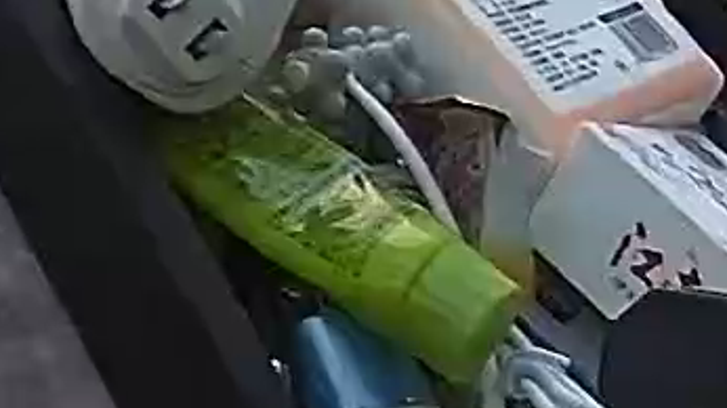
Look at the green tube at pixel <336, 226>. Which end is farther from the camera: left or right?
left
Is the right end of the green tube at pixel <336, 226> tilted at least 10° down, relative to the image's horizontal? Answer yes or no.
yes
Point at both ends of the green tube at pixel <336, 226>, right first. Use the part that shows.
<499, 344> and <168, 113>
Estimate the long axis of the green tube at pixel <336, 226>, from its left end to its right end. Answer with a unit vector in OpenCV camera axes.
x=0.76, y=0.48, z=-0.43
